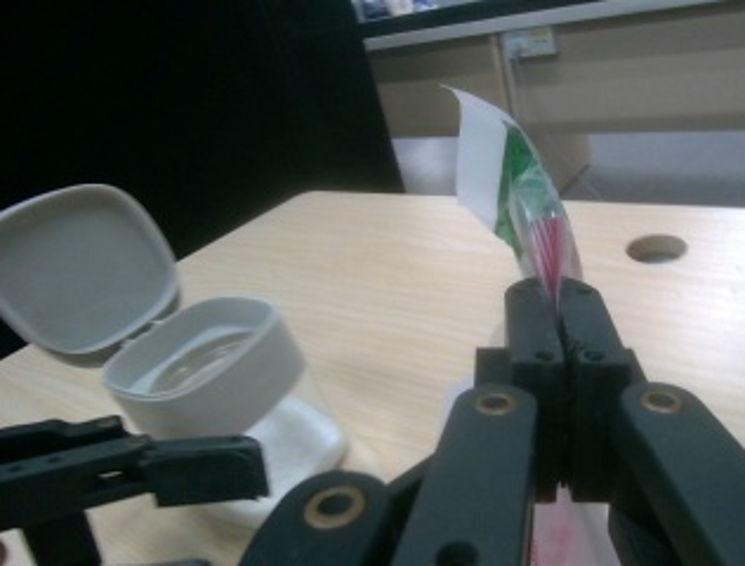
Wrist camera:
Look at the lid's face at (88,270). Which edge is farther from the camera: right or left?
the right edge
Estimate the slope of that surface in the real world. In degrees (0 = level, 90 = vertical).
90 degrees
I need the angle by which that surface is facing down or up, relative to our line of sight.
down by 2 degrees
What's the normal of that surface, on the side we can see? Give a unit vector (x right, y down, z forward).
(0.78, 0.04, -0.62)
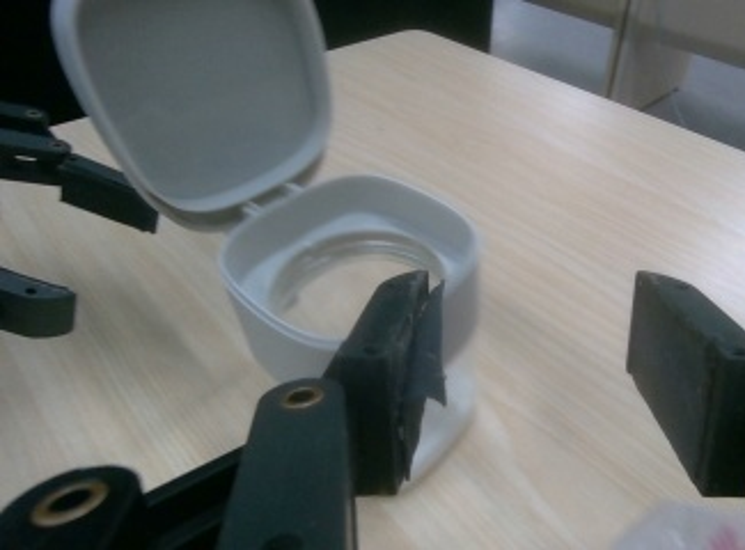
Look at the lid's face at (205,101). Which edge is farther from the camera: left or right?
the right edge
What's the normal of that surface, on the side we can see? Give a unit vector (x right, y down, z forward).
(0.71, 0.39, -0.58)
